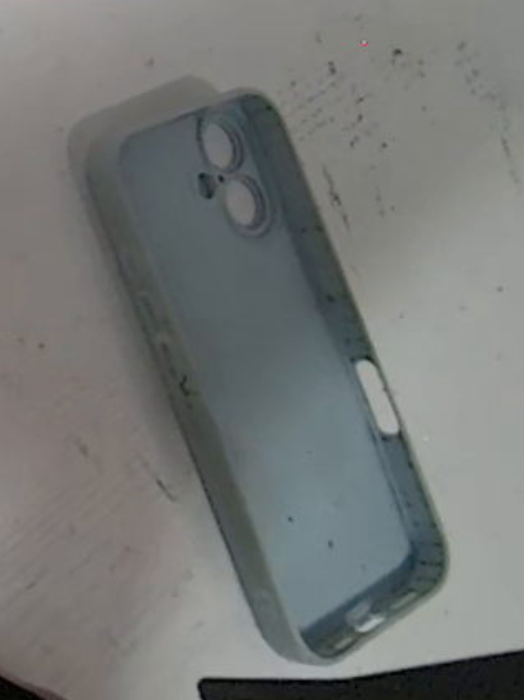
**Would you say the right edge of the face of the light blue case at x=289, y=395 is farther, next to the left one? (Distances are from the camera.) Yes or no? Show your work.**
Normal (right, down, forward): [0.80, -0.14, -0.59]
Result: yes

